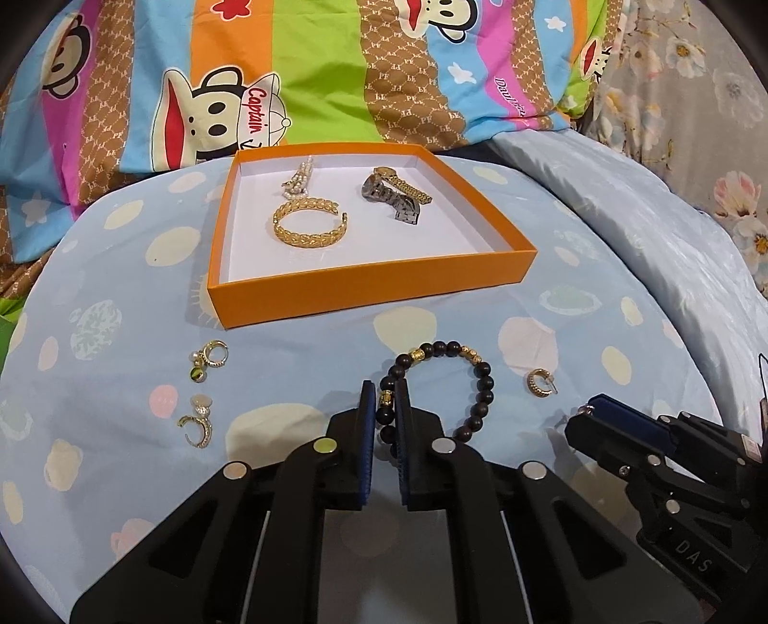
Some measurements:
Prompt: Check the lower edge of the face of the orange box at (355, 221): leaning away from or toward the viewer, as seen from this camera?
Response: toward

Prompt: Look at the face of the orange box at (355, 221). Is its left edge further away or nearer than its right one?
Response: nearer

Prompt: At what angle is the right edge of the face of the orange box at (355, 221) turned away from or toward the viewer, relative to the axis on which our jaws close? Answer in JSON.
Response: {"direction": "away", "degrees": 8}

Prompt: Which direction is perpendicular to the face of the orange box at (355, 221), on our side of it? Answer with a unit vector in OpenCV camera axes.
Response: x=0.15, y=-0.63, z=-0.76

